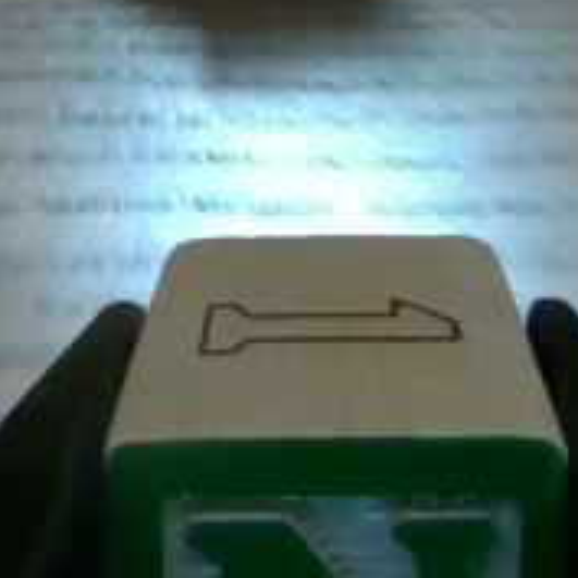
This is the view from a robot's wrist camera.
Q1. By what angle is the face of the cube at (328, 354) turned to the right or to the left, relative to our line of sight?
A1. left by 6 degrees

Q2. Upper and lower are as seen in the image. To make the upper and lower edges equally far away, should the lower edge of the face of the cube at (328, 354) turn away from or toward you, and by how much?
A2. turn it away from me by 58 degrees

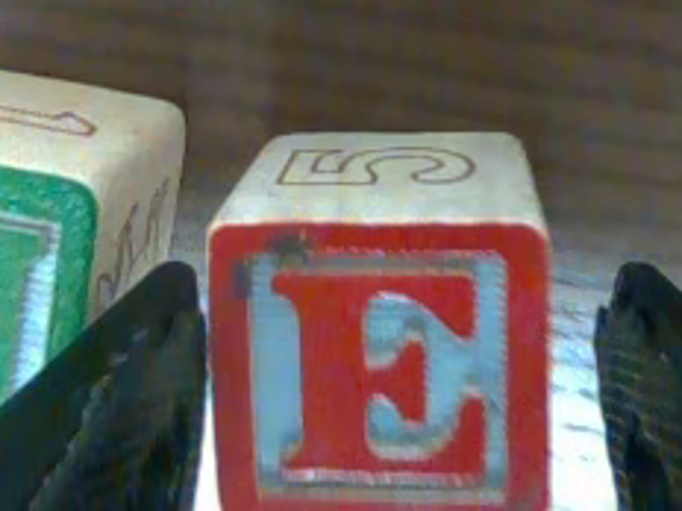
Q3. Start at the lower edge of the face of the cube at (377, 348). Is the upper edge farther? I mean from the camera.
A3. no

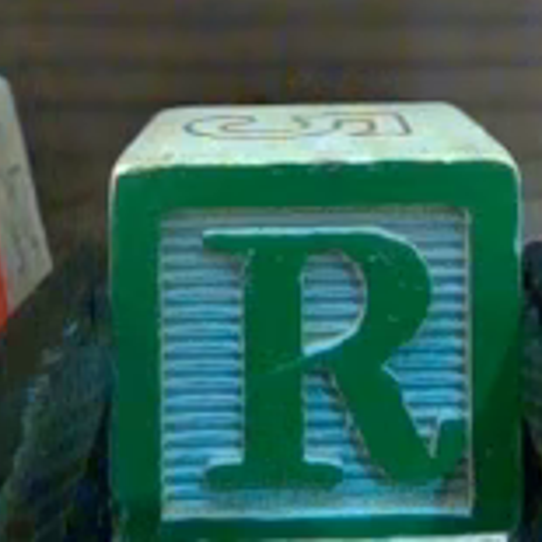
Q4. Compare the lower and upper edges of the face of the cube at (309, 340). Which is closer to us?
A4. upper

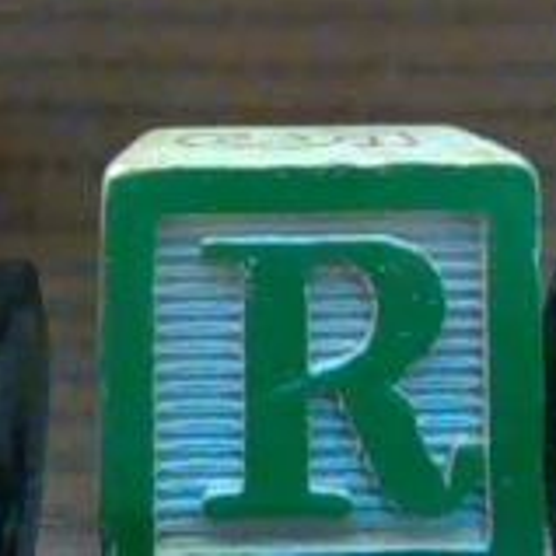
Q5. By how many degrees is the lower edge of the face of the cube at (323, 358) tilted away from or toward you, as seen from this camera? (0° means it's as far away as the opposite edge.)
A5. away by 7 degrees

